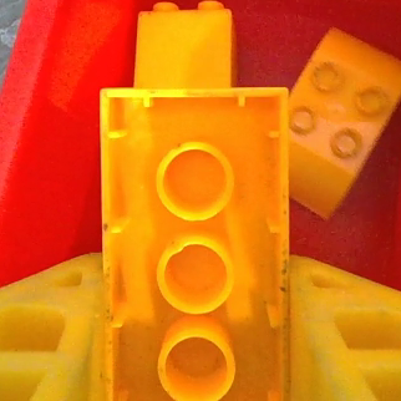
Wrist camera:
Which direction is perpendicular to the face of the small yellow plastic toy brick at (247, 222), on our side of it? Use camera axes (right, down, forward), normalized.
[-0.01, 0.16, -0.99]

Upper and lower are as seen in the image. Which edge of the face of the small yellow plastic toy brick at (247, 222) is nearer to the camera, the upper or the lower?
Upper.

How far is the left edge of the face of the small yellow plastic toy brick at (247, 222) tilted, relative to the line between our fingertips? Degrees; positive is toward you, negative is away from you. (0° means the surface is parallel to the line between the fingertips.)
0

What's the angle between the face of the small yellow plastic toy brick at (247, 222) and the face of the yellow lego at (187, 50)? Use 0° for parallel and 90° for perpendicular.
11°.

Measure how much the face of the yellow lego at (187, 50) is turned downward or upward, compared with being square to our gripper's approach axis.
Up by 39°.

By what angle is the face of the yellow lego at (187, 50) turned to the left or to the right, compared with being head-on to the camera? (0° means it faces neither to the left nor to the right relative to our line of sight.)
Left by 5°.

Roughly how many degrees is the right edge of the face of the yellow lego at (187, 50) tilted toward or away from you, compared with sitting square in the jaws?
Toward by 3°.

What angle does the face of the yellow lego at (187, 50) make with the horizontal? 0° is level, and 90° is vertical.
6°.

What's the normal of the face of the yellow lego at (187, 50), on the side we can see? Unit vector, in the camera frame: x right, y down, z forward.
[-0.06, -0.02, -1.00]

